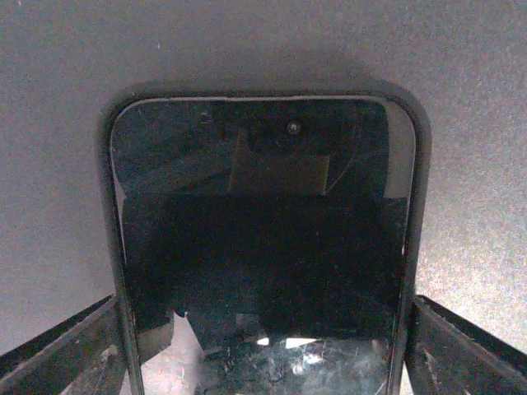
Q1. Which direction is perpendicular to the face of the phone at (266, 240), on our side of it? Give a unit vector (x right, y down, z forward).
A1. (-0.04, 0.28, -0.96)

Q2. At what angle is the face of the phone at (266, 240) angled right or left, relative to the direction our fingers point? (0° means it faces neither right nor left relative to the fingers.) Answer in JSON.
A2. {"direction": "left", "degrees": 1}

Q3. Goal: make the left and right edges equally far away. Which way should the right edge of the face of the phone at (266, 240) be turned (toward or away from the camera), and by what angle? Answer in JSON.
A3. {"turn": "away", "degrees": 2}

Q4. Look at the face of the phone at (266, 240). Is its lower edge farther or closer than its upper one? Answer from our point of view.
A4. farther

